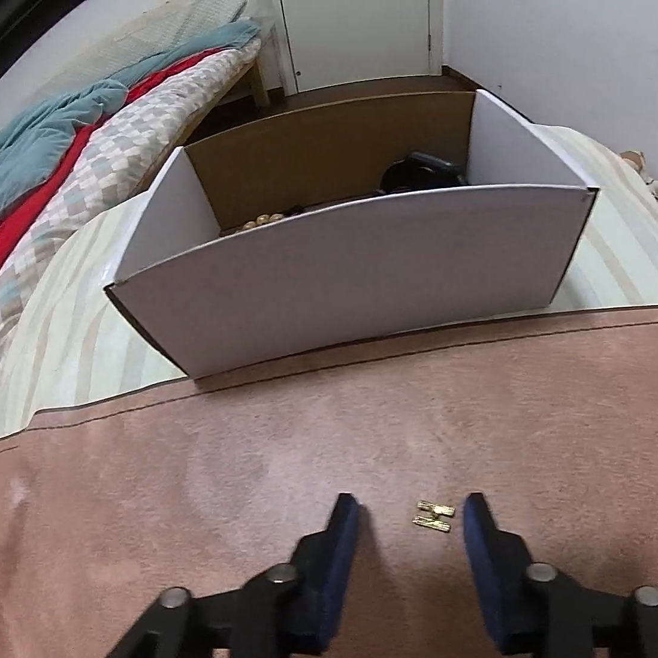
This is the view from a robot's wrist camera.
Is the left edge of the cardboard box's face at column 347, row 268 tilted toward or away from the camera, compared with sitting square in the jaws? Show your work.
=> Normal (right, down, forward): [0.11, 0.78, -0.62]
Line between the fingertips: [0.98, -0.01, -0.21]
Result: toward the camera
